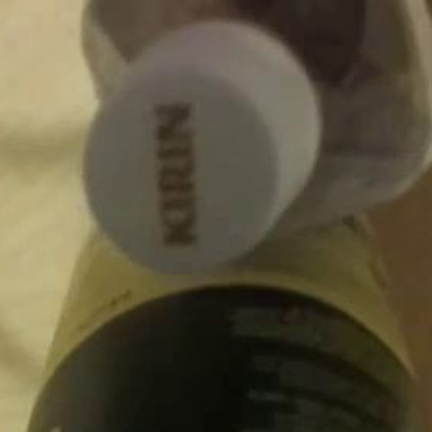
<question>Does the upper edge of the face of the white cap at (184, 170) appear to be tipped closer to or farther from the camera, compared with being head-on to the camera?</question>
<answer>Closer</answer>
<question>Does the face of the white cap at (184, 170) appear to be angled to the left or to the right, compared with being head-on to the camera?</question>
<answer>Left</answer>
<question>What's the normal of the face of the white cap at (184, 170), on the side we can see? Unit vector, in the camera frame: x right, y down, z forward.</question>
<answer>x=-0.15, y=0.40, z=-0.90</answer>
